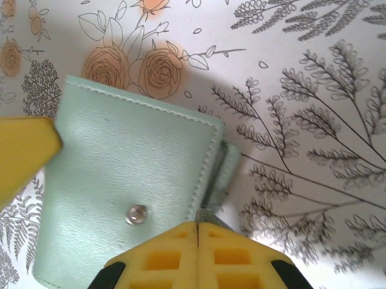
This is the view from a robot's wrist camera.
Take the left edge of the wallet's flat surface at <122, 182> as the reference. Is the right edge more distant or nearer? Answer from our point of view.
Nearer
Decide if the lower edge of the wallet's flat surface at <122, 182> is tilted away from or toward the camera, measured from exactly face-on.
Away
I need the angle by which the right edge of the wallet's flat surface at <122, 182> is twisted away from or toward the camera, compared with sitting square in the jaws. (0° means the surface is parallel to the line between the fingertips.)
Toward by 7°
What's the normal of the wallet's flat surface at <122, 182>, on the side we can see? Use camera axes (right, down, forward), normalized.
x=-0.13, y=0.13, z=-0.98
